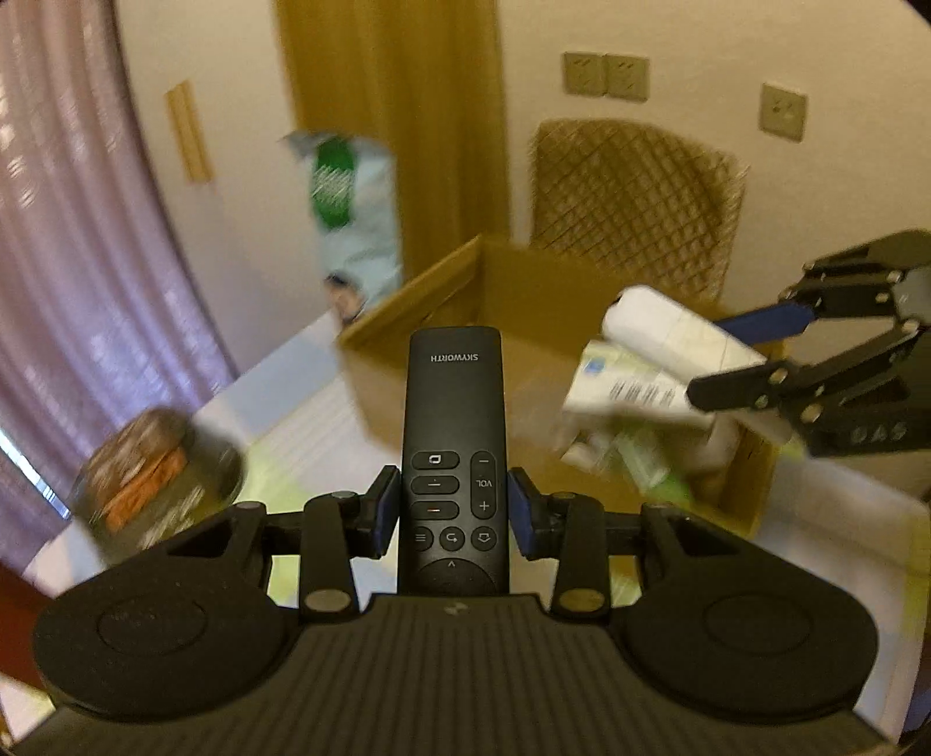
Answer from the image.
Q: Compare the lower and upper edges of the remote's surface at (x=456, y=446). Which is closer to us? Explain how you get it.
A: Normal (right, down, forward): x=-0.03, y=-0.51, z=-0.86
Result: the lower edge
